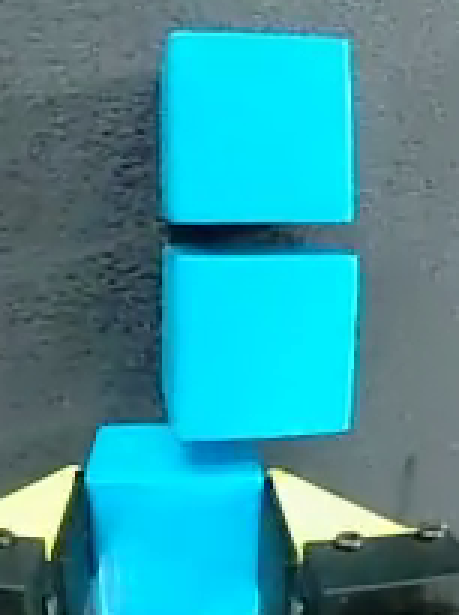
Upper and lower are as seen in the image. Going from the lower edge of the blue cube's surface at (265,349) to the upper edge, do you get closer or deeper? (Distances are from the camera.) closer
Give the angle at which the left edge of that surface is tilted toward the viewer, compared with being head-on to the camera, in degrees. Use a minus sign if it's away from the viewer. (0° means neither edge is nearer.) 12
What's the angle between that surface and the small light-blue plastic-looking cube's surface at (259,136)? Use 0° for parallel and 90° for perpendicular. 1°
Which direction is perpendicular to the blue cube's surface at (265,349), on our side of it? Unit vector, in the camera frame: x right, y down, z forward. (0.15, 0.15, -0.98)
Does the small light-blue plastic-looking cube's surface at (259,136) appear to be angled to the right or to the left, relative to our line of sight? right
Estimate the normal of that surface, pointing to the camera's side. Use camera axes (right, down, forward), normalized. (0.14, 0.16, -0.98)
